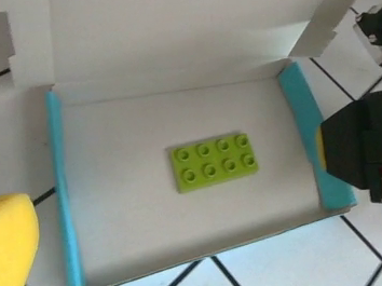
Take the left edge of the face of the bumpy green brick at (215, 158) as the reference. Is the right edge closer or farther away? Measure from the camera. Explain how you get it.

Normal (right, down, forward): (0.19, -0.38, -0.91)
Result: Farther away.

